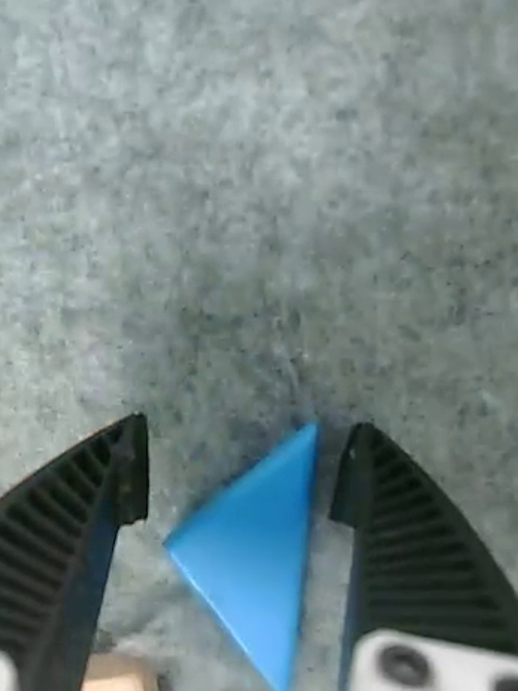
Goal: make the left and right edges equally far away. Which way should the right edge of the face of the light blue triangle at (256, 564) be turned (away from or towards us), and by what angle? turn it towards us by 2 degrees
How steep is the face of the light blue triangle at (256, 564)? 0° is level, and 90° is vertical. 10 degrees
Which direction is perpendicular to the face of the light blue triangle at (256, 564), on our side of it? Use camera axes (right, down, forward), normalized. x=0.04, y=-0.04, z=-1.00
